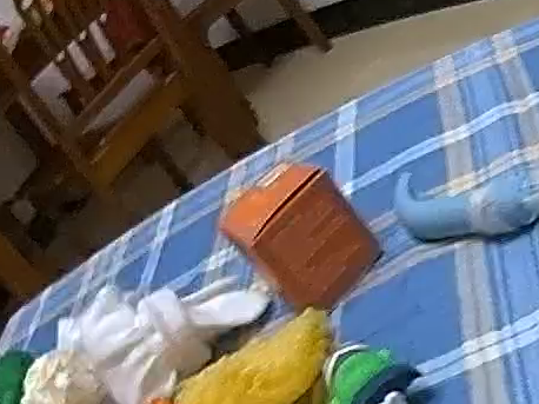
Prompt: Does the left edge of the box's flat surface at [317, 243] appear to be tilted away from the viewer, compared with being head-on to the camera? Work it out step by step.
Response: Normal (right, down, forward): x=0.35, y=0.17, z=-0.92
Result: no

